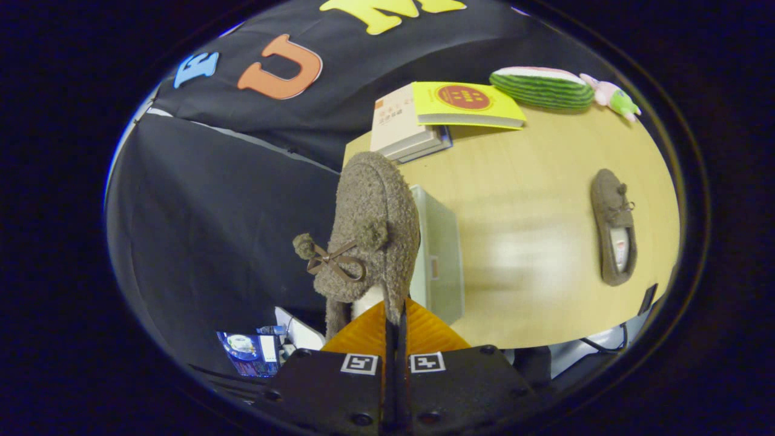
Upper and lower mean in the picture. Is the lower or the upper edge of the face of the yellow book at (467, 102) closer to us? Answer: the lower edge
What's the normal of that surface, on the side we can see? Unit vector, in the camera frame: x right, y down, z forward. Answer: x=-0.16, y=-0.24, z=-0.96
